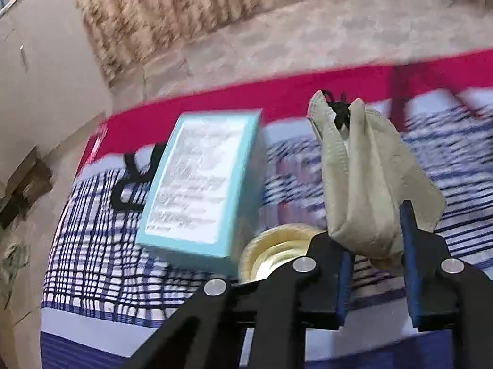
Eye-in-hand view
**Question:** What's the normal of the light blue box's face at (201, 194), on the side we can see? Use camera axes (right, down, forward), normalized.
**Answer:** x=-0.31, y=-0.51, z=-0.80

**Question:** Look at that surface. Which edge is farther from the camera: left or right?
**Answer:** The left edge.

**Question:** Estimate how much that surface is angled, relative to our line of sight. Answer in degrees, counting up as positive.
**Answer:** 32

